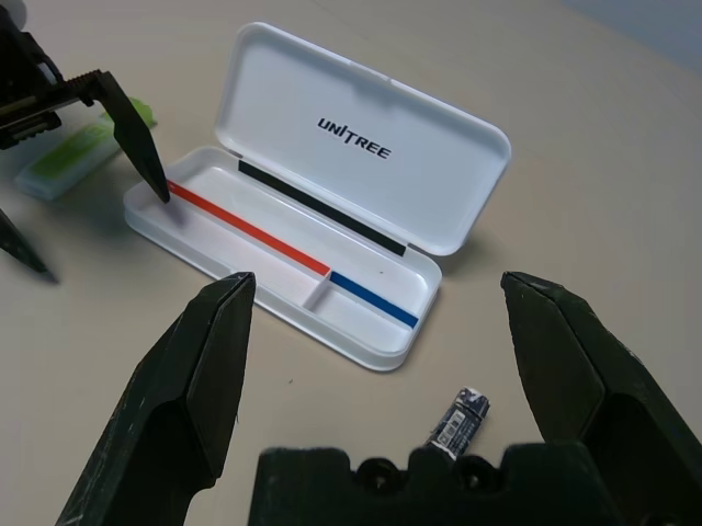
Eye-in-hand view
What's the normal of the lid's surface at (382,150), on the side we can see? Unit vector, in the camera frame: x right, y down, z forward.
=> x=-0.32, y=0.31, z=-0.89
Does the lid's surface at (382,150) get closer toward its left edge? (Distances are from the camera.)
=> no
